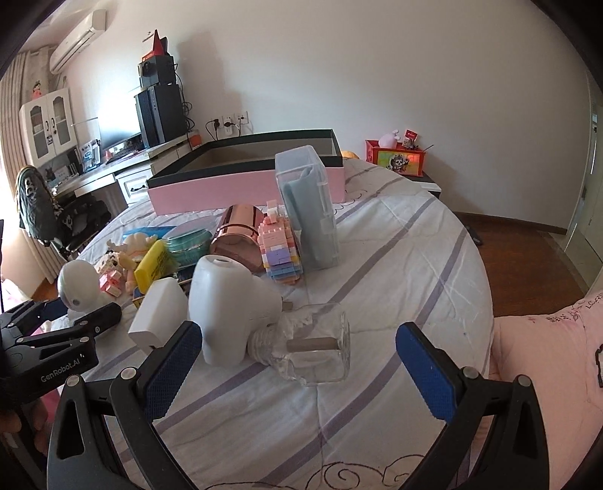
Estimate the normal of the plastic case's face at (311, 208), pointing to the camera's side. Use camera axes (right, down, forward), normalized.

[-0.02, 0.52, -0.85]

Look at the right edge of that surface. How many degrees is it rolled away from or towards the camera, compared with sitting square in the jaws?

2° towards

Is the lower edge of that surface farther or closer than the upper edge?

Farther

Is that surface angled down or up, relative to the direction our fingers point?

Down

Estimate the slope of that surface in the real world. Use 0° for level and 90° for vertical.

85°

